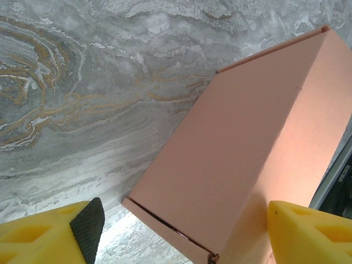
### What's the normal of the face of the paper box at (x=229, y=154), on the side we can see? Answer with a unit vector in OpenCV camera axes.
(-0.67, -0.63, -0.39)

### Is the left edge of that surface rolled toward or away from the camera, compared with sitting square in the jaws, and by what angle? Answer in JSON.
{"direction": "away", "degrees": 41}

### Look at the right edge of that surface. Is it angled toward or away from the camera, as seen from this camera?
Toward

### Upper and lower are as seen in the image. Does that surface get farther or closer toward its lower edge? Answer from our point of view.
Closer

